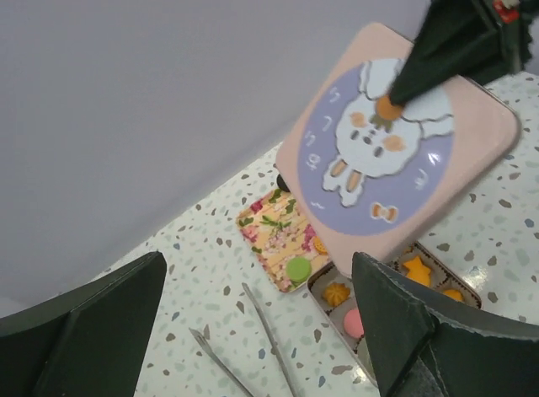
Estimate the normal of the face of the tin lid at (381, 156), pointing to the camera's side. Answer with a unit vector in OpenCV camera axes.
(-0.75, -0.12, -0.65)
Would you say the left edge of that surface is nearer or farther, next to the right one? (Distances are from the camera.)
Farther
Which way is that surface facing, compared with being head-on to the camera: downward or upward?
Up
